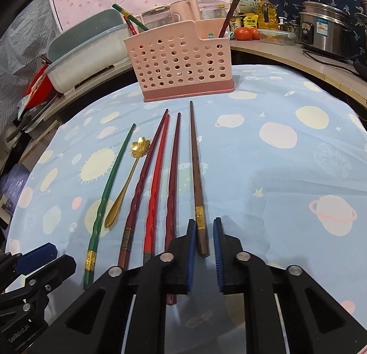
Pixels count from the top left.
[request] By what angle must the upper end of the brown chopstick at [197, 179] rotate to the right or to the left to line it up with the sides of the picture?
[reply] turn it 5° right
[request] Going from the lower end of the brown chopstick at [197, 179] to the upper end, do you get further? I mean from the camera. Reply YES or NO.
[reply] YES
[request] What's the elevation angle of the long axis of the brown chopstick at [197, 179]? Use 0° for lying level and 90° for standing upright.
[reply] 1°
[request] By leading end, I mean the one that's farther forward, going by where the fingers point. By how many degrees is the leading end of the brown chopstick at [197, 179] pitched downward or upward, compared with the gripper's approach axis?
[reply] 37° up
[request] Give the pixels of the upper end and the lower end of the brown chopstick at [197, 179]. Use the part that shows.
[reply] [191, 101] and [204, 257]
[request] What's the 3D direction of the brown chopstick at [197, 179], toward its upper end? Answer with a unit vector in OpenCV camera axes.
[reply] x=-0.01, y=-0.76, z=0.65
